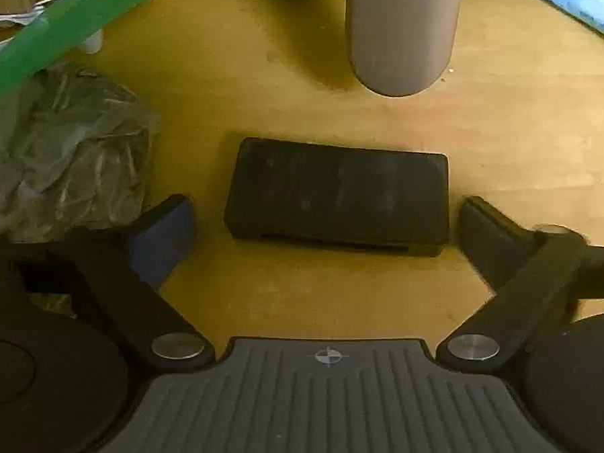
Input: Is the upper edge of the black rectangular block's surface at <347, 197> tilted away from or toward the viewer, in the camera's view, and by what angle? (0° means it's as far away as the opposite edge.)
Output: Away by 20°
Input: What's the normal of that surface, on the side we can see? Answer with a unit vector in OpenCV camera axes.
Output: x=-0.05, y=-0.28, z=-0.96
